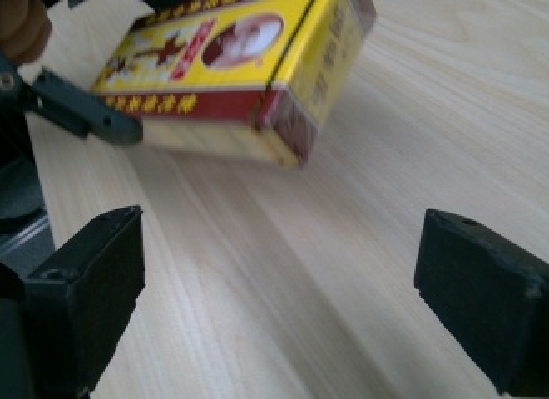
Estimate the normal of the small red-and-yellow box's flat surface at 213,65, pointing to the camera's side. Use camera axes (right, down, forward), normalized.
[-0.50, -0.43, -0.75]
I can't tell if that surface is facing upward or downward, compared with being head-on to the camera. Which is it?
Up.
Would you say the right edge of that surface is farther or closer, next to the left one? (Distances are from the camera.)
Closer.
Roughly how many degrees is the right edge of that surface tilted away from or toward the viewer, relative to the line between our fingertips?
Toward by 34°.
